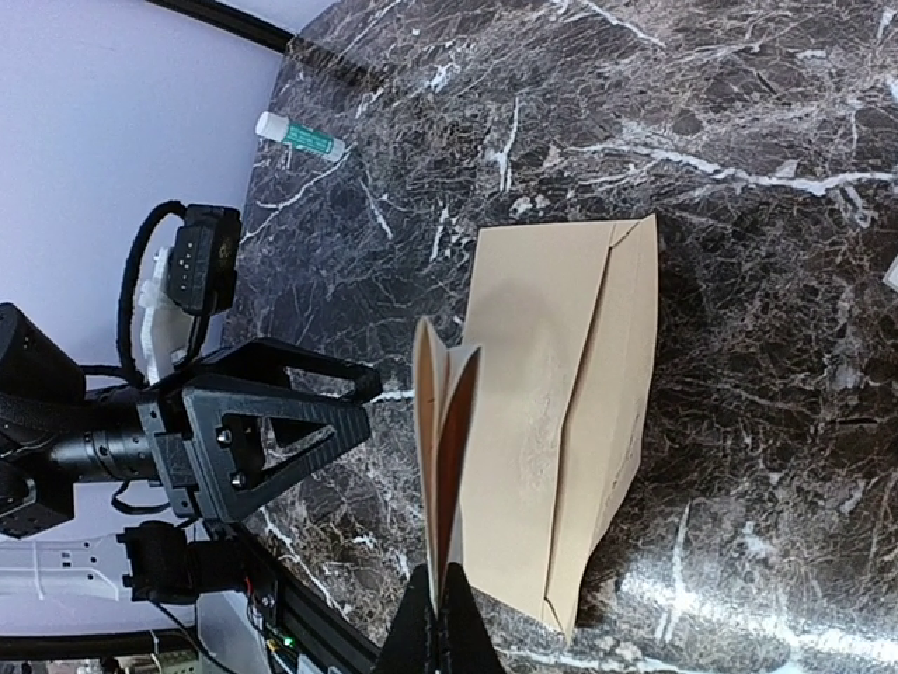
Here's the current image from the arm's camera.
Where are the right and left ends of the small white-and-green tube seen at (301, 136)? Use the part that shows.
(343, 153) and (258, 121)
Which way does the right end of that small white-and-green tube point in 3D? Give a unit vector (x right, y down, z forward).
x=0.71, y=0.13, z=0.69
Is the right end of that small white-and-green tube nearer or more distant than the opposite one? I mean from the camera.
more distant
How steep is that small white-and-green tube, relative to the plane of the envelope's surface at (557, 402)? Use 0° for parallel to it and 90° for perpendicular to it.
88 deg
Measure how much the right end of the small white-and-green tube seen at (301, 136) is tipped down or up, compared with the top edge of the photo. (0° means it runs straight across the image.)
down by 21 deg
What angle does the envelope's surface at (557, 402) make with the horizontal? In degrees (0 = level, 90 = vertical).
0 deg
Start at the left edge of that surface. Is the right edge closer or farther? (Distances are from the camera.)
closer
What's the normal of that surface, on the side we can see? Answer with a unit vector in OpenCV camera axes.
x=-0.69, y=-0.14, z=-0.71
